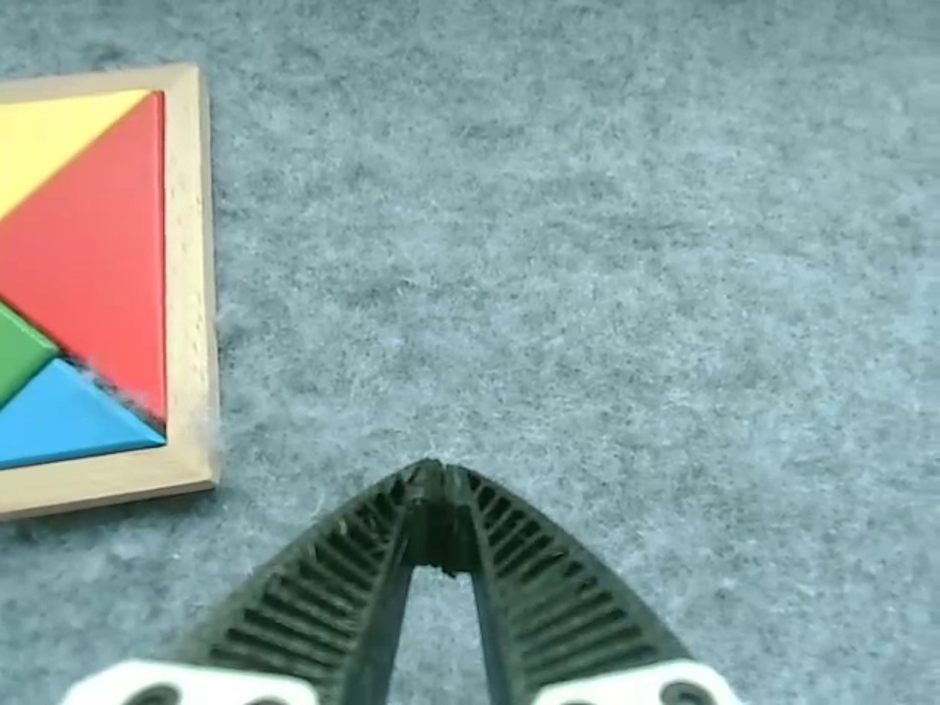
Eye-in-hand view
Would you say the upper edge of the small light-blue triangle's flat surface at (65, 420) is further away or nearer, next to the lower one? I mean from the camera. Further away
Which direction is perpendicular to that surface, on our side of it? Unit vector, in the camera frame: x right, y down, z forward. x=0.05, y=-0.37, z=-0.93
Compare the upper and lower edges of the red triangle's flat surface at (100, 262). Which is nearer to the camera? Lower
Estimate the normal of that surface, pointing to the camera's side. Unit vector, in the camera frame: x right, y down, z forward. x=0.07, y=-0.38, z=-0.92
